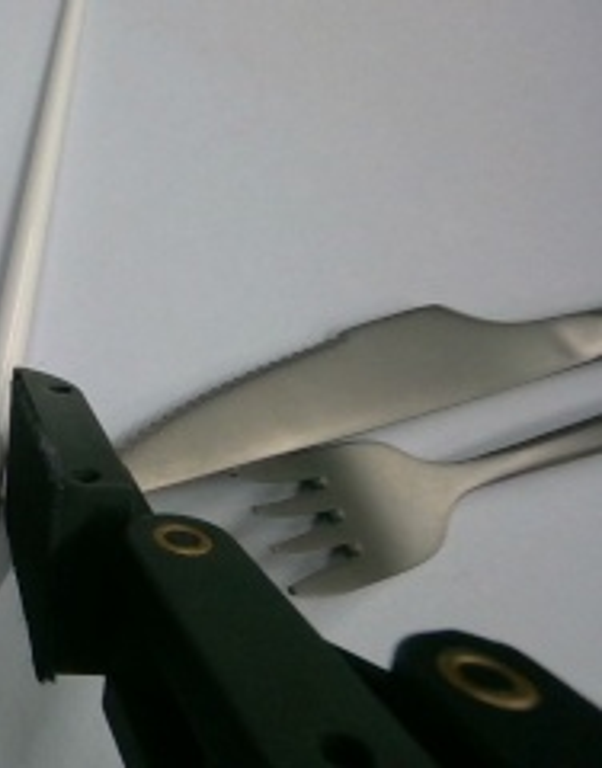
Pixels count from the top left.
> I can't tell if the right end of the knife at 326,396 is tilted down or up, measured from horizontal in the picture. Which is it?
up
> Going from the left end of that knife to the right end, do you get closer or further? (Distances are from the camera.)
further
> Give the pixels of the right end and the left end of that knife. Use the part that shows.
599,310 and 123,460
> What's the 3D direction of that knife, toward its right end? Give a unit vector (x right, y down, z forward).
[0.69, -0.24, 0.68]
